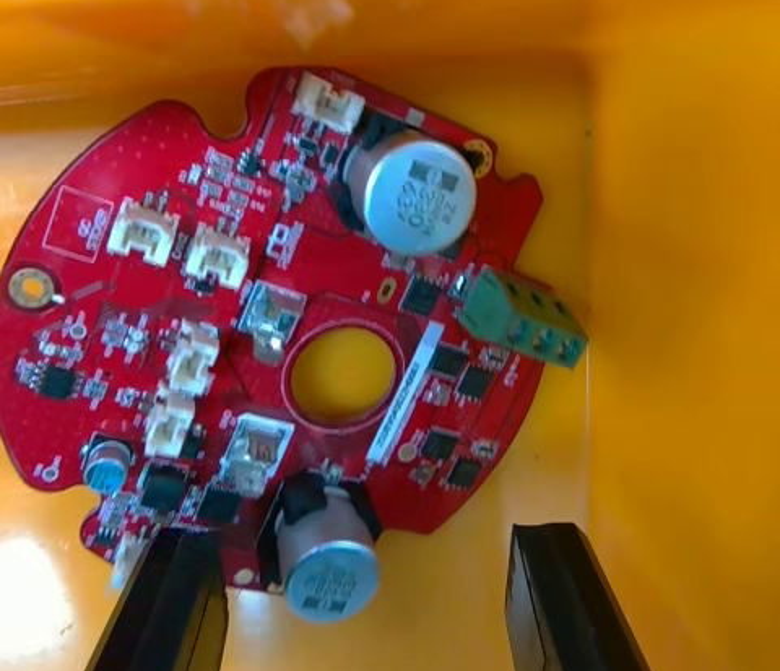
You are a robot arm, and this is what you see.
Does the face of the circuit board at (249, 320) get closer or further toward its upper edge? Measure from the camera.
Closer.

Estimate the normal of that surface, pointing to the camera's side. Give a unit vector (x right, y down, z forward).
[0.28, 0.41, -0.87]

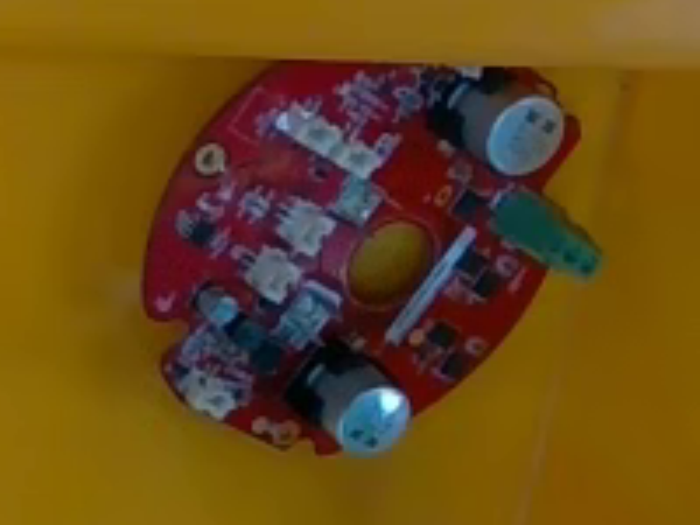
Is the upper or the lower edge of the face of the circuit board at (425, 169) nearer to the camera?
The upper edge.

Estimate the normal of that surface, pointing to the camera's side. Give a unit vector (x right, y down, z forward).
[0.51, 0.43, -0.74]

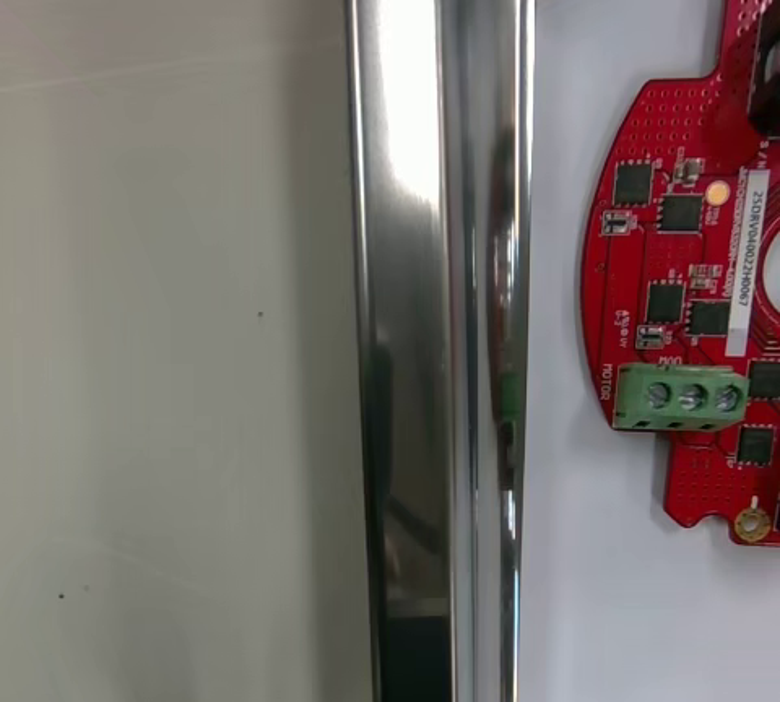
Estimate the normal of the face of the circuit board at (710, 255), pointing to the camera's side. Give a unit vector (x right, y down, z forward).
[-0.09, -0.03, -1.00]

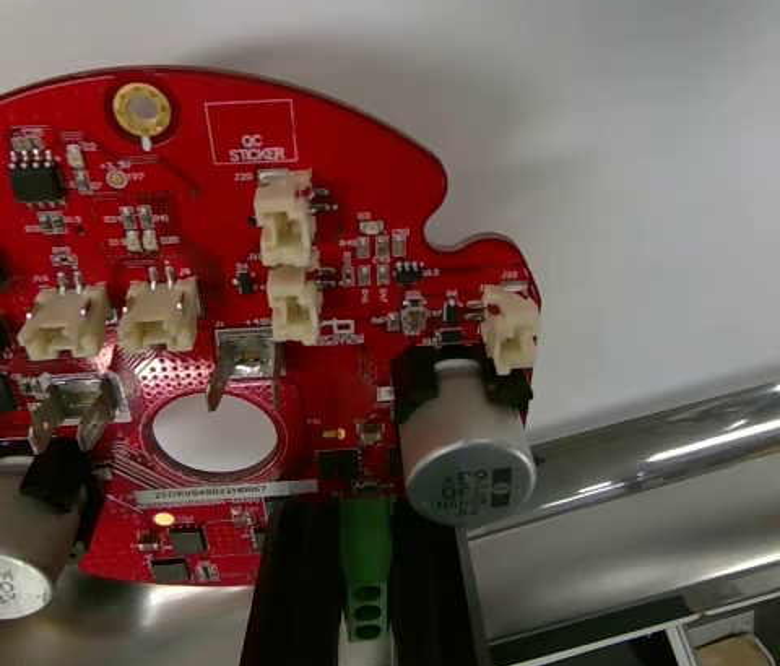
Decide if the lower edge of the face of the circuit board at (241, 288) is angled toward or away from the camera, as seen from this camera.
Away.

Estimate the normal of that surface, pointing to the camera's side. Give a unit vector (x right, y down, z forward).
[0.09, 0.57, -0.81]

